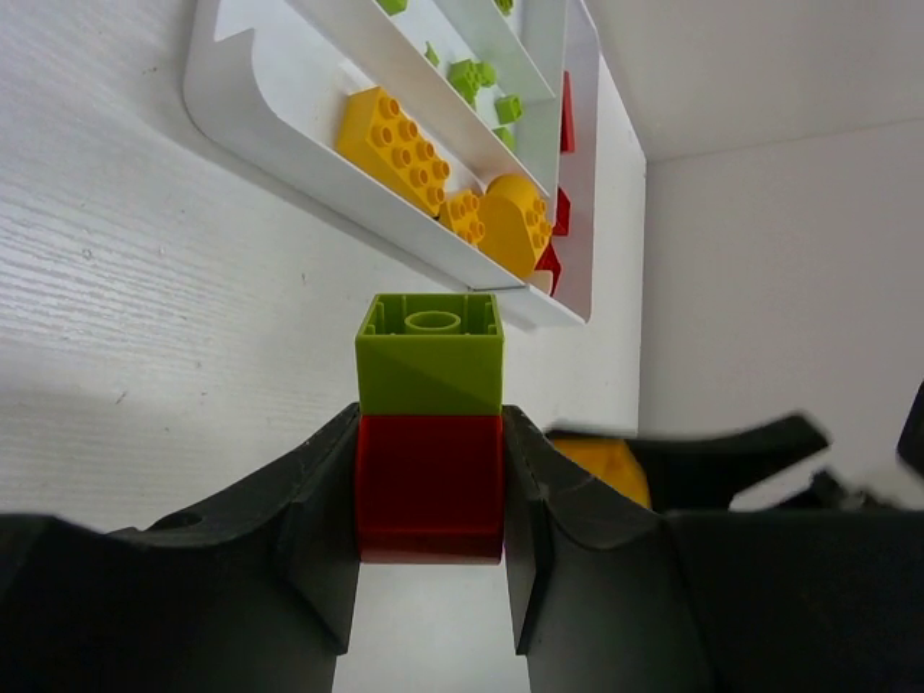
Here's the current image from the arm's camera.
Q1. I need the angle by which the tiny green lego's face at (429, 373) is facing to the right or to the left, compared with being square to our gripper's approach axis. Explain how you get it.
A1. Normal (right, down, forward): x=0.03, y=0.32, z=-0.95
Fingers: x=0.00, y=-0.77, z=0.64
Result: Right by 2°.

